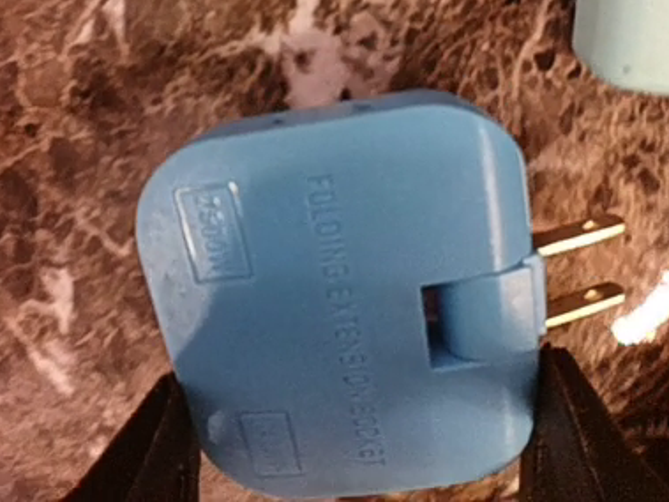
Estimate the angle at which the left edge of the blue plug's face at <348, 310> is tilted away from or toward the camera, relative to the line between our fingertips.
away from the camera by 4 degrees
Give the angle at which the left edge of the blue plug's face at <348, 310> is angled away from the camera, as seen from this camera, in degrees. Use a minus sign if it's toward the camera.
2
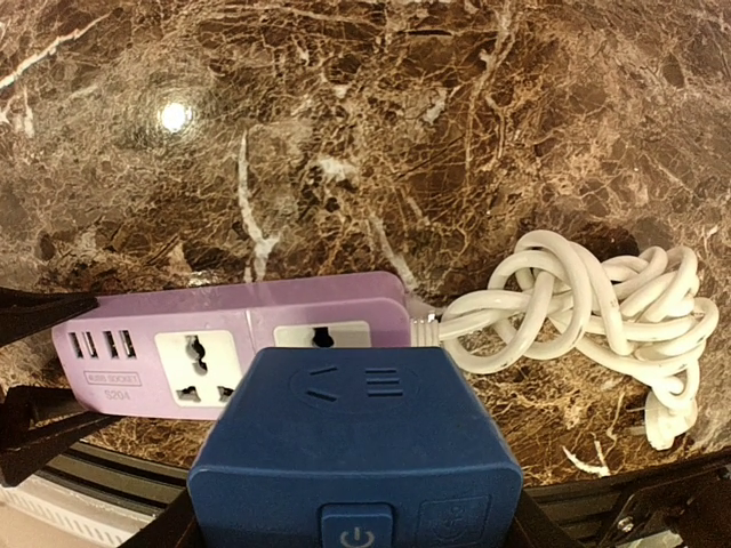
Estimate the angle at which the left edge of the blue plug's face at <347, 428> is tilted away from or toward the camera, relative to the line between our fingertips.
0 degrees
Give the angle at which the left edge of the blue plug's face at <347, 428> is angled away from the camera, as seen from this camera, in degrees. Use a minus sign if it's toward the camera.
1
